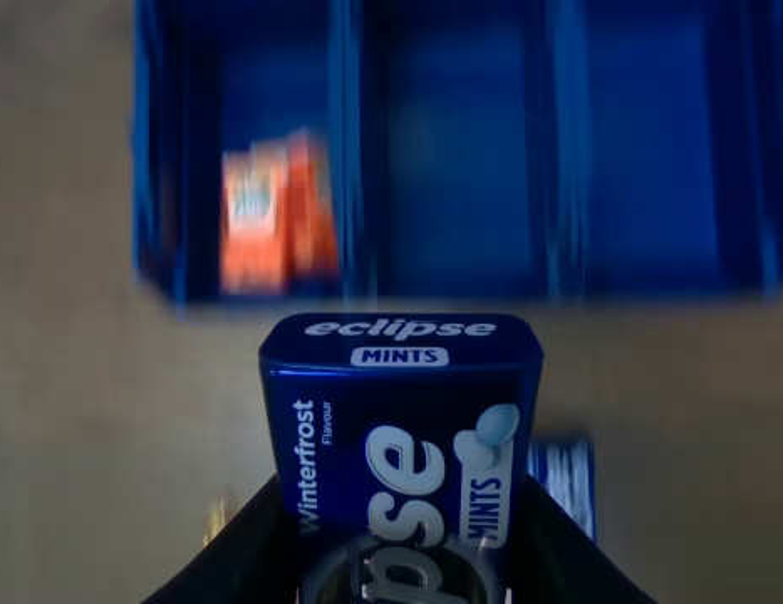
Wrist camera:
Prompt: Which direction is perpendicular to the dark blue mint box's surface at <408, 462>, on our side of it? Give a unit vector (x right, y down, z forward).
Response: [-0.09, 0.30, -0.95]

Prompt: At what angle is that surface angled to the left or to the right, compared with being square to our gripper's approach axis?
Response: Right by 2°

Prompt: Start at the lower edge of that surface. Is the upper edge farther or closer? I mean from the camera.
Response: Closer

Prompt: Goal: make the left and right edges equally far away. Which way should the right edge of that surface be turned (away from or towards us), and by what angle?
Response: Turn it away from us by 4°

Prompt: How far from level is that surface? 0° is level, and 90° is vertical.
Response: 18°

